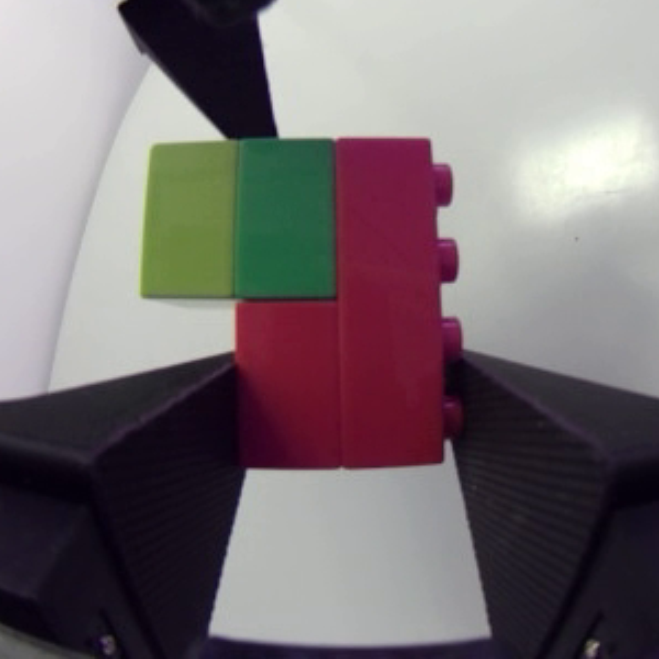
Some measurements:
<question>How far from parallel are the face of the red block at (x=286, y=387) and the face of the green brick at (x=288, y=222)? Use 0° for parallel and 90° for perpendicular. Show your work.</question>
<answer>Normal (right, down, forward): (-0.08, 0.02, -1.00)
Other normal: (0.02, 0.00, -1.00)
Result: 6°</answer>
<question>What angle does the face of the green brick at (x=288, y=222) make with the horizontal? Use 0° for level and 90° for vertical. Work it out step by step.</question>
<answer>Normal (right, down, forward): (0.02, 0.00, -1.00)
Up: (-0.66, -0.24, -0.71)
Result: 45°</answer>
